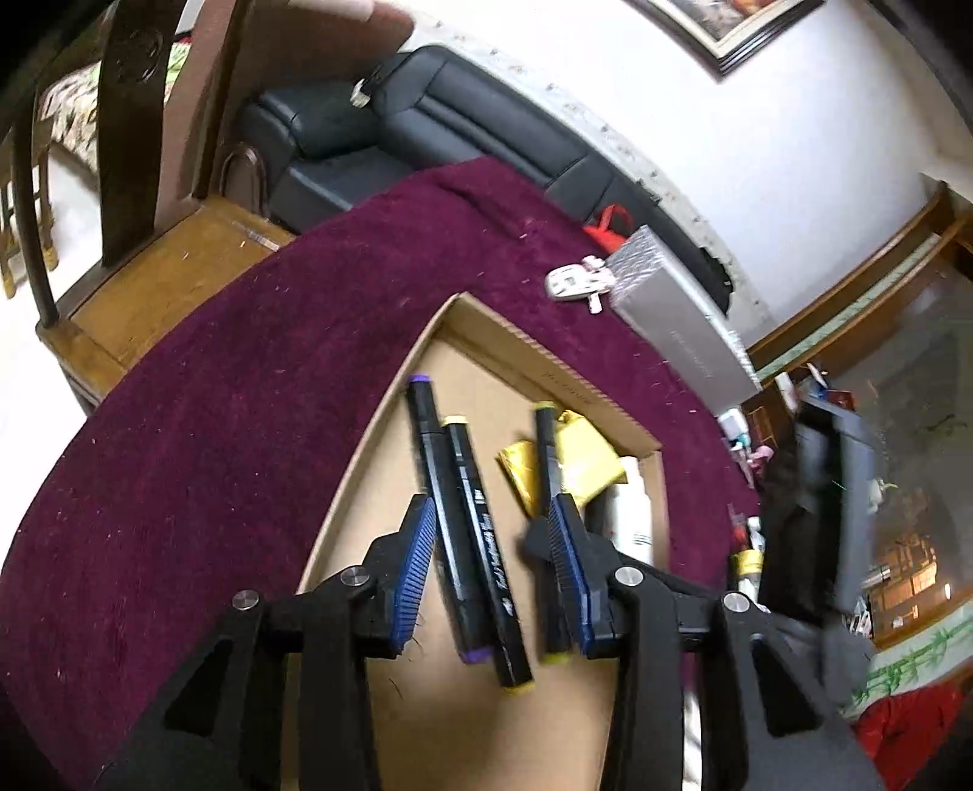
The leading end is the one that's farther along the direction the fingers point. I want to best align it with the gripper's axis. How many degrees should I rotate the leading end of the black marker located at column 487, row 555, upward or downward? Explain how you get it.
Ends: upper column 454, row 416; lower column 524, row 690
Axis, lower to upper (right, down, forward): x=-0.24, y=-0.87, z=0.44
Fingers: x=-0.01, y=-0.22, z=0.98
Result: turn it 50 deg down
